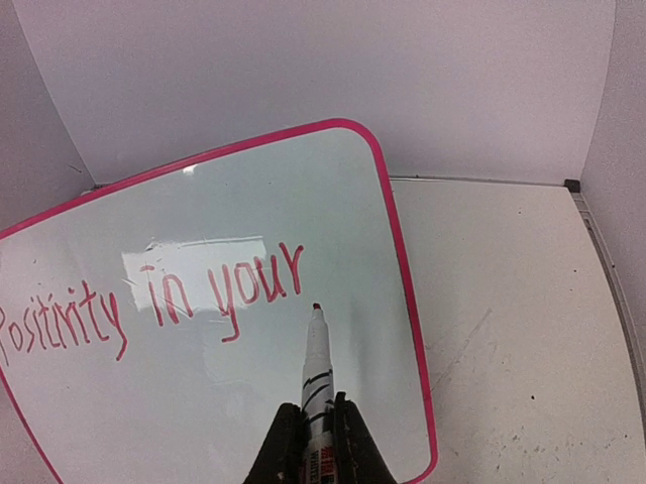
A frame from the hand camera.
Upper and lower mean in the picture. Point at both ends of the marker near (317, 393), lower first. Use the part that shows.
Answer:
(318, 483) and (317, 303)
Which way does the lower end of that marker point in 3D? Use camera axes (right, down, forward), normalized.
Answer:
(0.02, 0.34, -0.94)
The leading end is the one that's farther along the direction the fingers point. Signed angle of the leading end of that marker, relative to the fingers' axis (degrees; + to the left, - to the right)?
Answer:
0
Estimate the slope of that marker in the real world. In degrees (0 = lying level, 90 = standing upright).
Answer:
23°
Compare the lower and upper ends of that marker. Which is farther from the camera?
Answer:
upper
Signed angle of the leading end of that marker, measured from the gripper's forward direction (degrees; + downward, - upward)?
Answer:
7
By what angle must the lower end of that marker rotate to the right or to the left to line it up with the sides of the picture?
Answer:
0°
